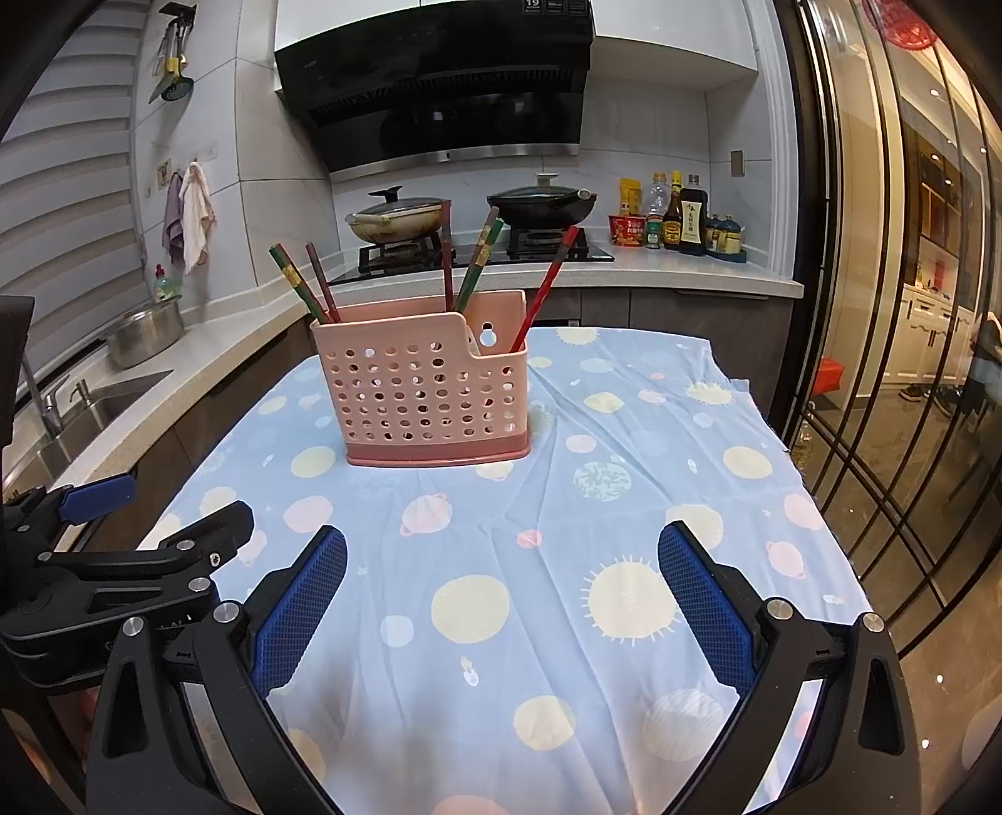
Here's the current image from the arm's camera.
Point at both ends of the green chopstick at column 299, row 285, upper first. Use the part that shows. column 273, row 245 and column 326, row 325
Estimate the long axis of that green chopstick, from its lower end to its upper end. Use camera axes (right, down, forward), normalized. [-0.30, -0.64, -0.71]
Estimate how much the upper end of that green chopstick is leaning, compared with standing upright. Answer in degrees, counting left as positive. 21
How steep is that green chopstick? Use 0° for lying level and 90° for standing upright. 68°
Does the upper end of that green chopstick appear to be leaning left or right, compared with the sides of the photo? Left
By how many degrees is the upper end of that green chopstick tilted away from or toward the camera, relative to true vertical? 7° toward the camera
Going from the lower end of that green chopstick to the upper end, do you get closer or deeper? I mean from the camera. Closer
